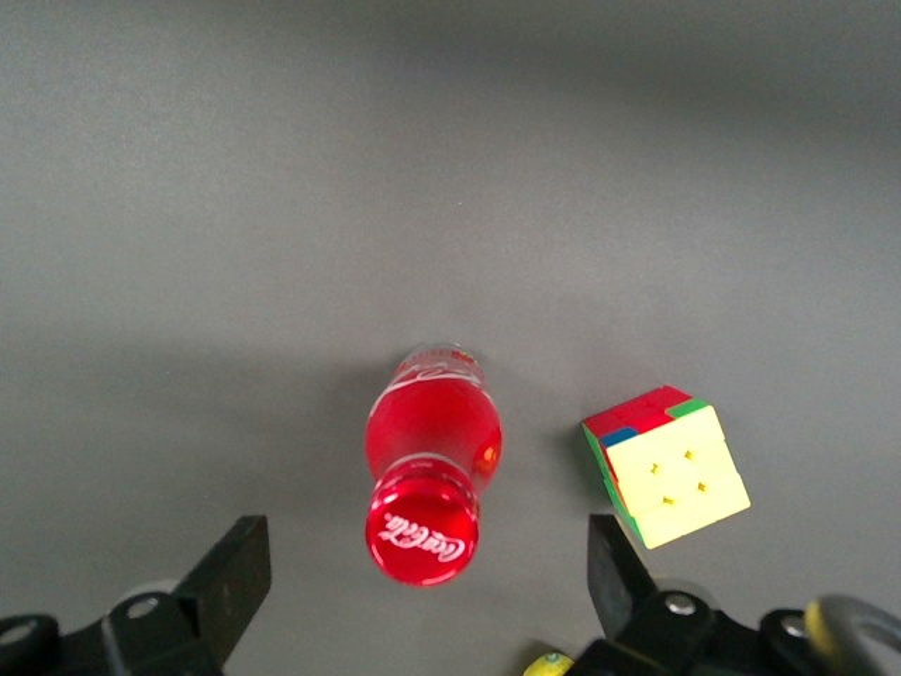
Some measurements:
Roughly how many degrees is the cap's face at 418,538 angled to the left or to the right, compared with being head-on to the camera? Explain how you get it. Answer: Normal (right, down, forward): x=-0.06, y=0.09, z=-0.99
Result: 7° left.
